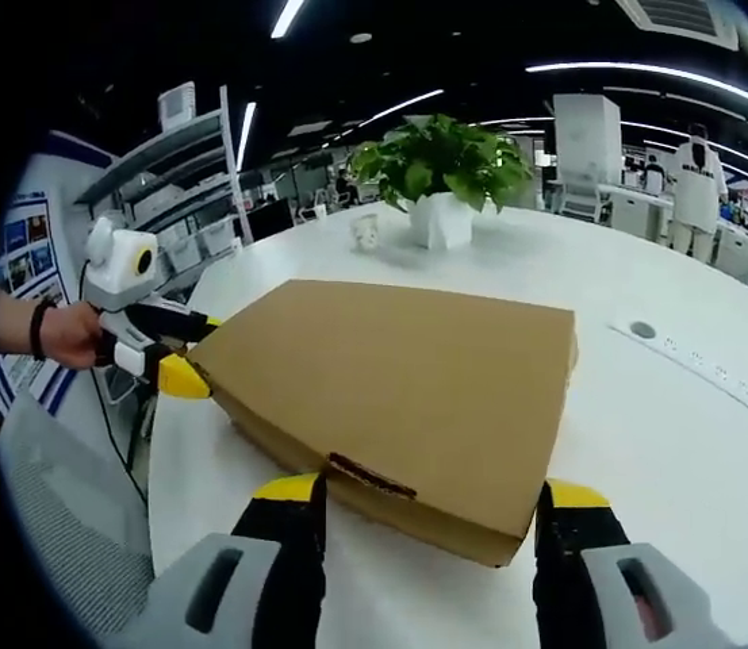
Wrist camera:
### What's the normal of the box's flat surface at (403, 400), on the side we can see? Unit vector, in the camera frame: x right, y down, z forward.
[-0.21, -0.84, -0.50]

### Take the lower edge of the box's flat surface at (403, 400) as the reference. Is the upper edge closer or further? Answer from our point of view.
Further

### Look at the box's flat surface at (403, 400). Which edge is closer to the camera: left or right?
The right edge

